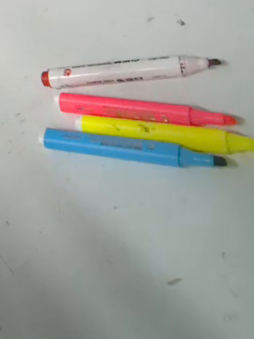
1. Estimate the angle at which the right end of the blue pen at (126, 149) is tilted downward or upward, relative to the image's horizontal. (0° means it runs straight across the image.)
7 degrees downward
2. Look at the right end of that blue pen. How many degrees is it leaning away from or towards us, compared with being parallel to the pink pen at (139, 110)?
1 degree towards us
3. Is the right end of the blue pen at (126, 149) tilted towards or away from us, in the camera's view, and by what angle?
15 degrees towards us
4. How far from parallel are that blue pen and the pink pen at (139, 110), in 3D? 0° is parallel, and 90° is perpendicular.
2 degrees
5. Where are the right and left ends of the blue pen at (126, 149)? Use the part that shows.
(226, 162) and (41, 138)
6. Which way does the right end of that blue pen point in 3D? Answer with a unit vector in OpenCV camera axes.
x=0.97, y=0.07, z=-0.25
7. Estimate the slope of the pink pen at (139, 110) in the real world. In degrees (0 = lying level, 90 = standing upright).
2 degrees
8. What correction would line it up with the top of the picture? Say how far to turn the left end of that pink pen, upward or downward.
turn it 6 degrees downward
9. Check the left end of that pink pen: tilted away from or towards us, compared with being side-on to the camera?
away from us
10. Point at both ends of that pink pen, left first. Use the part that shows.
(57, 101) and (236, 121)
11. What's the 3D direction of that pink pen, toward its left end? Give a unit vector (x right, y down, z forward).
x=-0.97, y=-0.10, z=0.24
